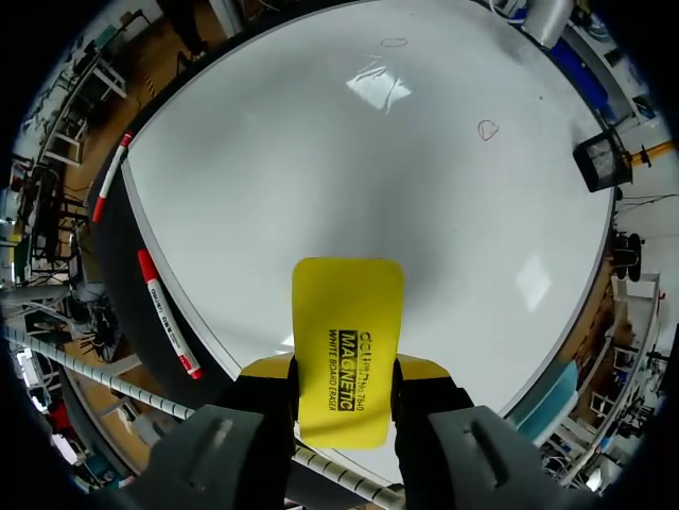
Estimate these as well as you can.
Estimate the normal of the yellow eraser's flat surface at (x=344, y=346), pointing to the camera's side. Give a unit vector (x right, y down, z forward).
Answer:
[-0.03, -0.09, -1.00]
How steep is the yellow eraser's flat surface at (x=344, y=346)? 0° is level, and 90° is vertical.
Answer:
3 degrees.
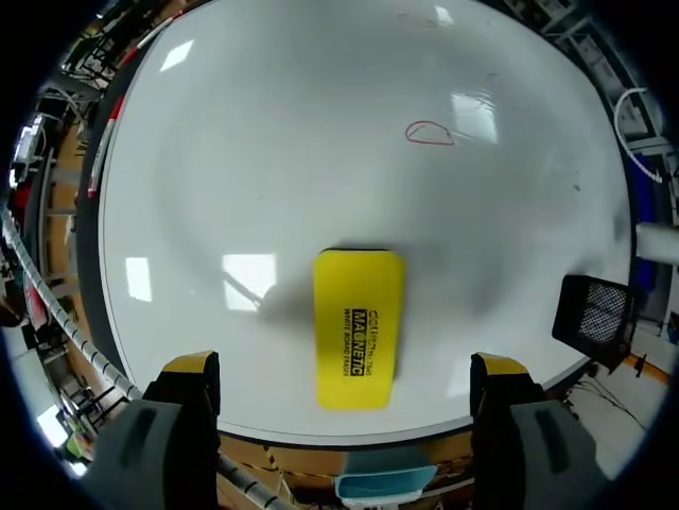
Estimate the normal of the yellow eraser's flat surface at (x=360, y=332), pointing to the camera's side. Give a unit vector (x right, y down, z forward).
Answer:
[-0.03, 0.05, -1.00]
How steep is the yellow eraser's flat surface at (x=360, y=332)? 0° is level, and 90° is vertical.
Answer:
2 degrees.
